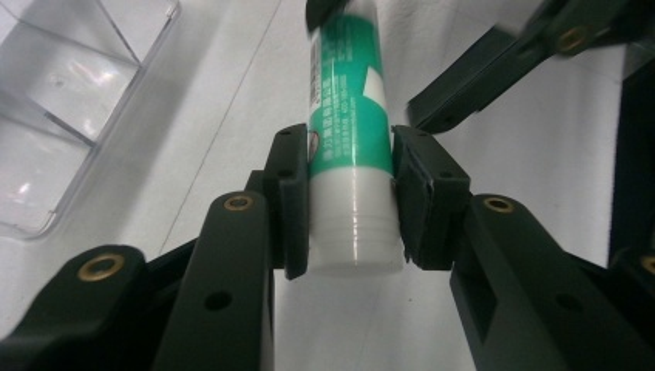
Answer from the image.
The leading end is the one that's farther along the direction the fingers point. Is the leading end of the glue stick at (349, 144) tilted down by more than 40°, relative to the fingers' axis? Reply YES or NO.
NO
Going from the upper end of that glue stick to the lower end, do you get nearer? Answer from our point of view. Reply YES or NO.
YES
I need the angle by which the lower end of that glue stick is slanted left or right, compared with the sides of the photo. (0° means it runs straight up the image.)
right by 5°
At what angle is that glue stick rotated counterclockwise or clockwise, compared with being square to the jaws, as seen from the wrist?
counterclockwise by 4°
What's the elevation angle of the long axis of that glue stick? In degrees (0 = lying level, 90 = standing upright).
5°
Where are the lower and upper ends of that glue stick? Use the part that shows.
(360, 274) and (338, 3)
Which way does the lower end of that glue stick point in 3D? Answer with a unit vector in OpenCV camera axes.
(0.05, 0.95, -0.32)
